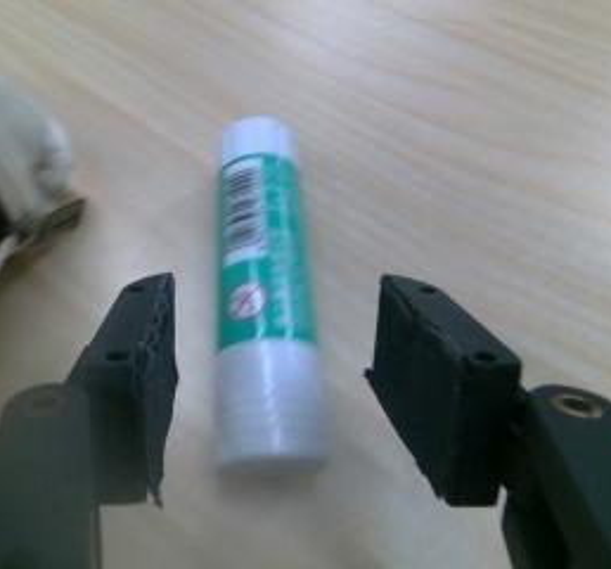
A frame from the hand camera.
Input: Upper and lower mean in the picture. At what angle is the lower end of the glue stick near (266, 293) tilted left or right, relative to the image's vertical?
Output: right by 2°
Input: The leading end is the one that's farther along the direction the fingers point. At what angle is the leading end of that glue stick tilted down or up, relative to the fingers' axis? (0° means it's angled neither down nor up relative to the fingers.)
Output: up by 38°
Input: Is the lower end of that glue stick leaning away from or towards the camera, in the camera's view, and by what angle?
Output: towards by 37°
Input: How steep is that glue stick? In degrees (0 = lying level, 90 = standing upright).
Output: 5°
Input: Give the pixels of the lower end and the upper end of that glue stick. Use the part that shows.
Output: (273, 473) and (258, 117)
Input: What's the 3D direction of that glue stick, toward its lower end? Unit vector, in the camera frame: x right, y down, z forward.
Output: [0.08, 0.83, -0.55]
